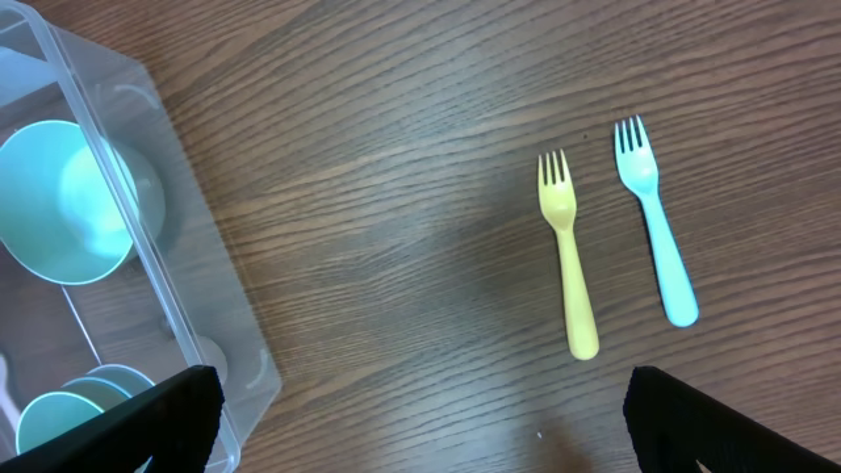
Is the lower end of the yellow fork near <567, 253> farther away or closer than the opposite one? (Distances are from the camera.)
farther away
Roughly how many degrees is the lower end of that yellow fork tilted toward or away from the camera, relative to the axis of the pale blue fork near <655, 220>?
2 degrees toward the camera
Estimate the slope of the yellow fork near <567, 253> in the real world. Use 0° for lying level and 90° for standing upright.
1 degree
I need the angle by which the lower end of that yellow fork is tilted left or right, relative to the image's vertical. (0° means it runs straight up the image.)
10 degrees right
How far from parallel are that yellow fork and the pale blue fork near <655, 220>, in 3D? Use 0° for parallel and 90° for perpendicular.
8 degrees
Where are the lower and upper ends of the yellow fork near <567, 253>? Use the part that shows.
<586, 359> and <549, 152>
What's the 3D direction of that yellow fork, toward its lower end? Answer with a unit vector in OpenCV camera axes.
x=0.21, y=0.97, z=0.11
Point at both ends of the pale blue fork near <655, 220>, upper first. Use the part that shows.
<623, 120> and <688, 326>
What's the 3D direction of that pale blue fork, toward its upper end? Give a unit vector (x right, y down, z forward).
x=-0.35, y=-0.93, z=-0.10
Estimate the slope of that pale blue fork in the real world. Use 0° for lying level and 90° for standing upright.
1 degree
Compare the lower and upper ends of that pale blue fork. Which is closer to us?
the upper end
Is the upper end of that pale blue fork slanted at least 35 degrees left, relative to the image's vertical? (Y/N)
N
